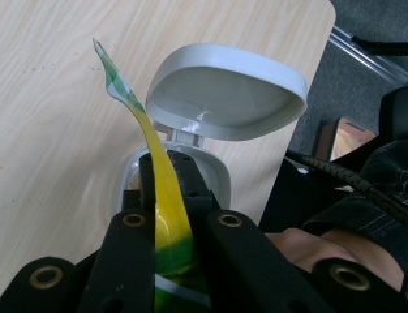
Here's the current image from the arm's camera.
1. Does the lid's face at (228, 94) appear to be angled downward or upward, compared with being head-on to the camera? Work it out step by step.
Normal (right, down, forward): (-0.16, 0.95, -0.26)
Result: Down
